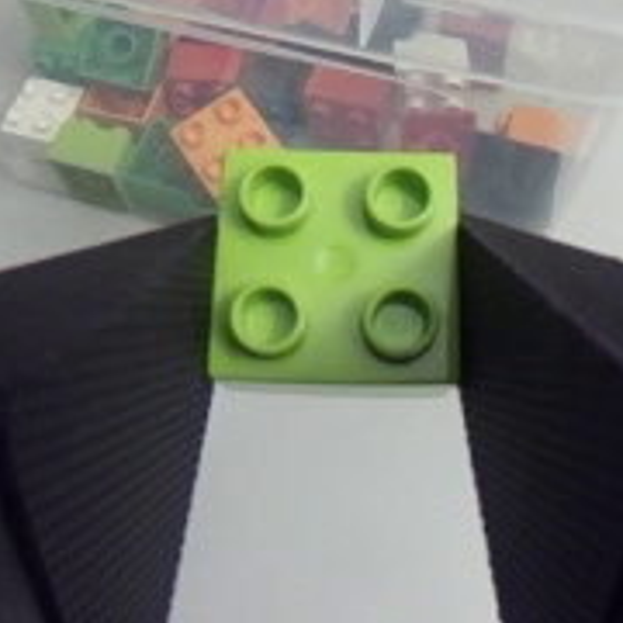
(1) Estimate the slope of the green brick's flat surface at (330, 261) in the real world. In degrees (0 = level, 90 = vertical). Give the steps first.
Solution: Normal (right, down, forward): (-0.05, -0.08, -1.00)
Up: (-0.08, -0.42, -0.91)
Result: 20°.
